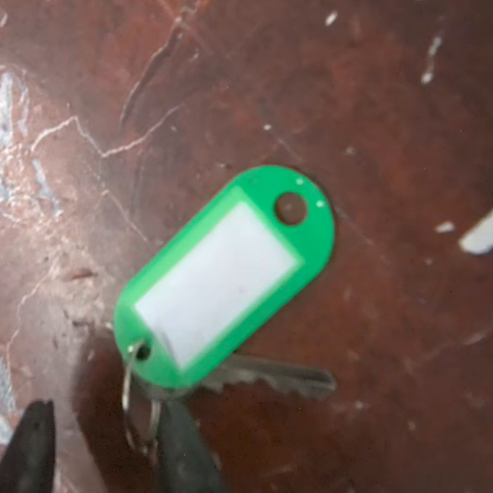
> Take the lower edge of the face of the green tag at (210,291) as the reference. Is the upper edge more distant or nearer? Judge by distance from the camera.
nearer
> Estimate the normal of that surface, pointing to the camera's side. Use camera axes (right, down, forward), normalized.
[0.03, 0.17, -0.99]
